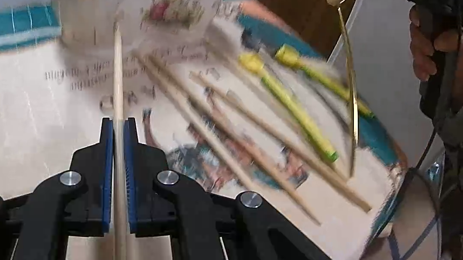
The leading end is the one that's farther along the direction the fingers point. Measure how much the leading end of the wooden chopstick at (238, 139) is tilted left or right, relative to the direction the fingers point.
Left by 34°
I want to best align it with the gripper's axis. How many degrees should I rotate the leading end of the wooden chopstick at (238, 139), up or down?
Turn it down by 25°
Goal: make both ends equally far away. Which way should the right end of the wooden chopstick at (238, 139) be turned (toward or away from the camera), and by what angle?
Turn it away from the camera by 12°
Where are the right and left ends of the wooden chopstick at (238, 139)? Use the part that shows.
(322, 222) and (148, 56)
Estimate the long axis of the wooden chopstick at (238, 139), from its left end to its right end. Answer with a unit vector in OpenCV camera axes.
[0.72, 0.66, -0.21]
